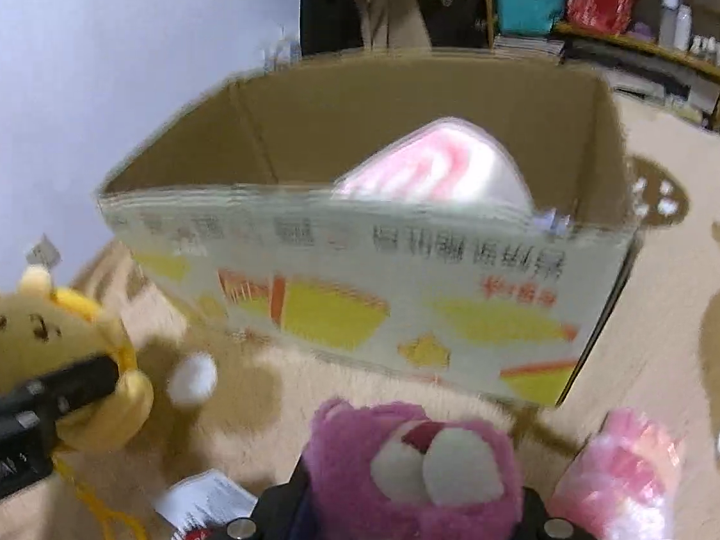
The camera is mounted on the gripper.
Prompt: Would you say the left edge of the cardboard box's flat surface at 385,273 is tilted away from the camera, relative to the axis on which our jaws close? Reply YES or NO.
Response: YES

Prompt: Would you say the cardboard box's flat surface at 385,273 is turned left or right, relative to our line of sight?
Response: Left

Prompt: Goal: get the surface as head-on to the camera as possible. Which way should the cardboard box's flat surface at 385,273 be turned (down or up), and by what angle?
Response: Turn it 51° up

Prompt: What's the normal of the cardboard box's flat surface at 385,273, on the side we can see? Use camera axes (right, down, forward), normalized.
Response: (-0.36, 0.74, -0.57)

